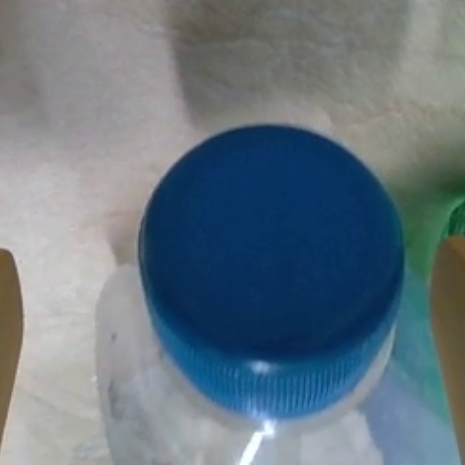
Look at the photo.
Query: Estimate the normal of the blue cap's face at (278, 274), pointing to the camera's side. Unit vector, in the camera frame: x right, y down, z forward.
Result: x=0.13, y=-0.22, z=-0.97
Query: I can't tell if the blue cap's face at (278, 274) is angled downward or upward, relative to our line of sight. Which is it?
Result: Up
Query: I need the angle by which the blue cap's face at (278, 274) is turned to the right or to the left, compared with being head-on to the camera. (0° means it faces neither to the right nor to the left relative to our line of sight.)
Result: 11° right
